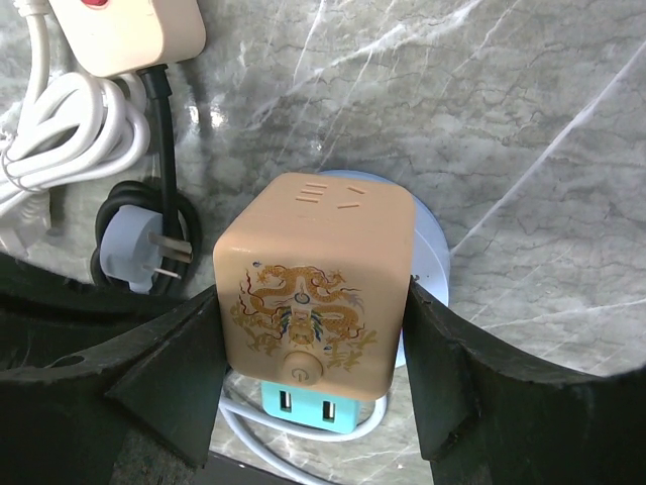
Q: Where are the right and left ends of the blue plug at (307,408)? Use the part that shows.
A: (357,420) and (258,395)
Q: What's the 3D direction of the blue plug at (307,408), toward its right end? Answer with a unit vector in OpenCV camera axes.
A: [0.97, 0.19, -0.13]
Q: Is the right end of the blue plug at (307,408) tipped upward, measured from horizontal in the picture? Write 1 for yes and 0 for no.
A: 0
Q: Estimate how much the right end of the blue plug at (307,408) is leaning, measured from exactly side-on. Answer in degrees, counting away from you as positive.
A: -5
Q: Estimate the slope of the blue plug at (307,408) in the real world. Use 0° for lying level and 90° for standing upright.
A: 4 degrees
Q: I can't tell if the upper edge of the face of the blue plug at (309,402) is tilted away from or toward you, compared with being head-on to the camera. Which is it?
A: Toward me
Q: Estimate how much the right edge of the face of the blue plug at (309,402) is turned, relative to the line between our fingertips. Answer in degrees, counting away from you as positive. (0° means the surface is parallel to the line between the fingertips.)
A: -9
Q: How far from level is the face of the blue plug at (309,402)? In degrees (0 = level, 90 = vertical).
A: 8 degrees
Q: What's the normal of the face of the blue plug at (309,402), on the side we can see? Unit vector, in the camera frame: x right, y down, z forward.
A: [-0.18, 0.58, -0.79]
